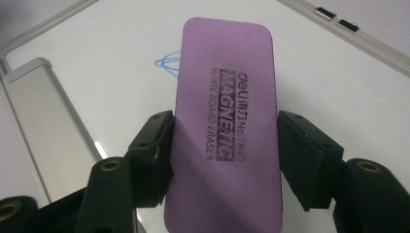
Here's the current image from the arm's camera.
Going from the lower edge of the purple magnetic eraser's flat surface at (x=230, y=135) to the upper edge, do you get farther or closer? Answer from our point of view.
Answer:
farther
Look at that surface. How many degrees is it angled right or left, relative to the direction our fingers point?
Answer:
right by 1°
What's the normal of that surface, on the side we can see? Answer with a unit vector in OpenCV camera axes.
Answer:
(0.03, -0.29, -0.96)
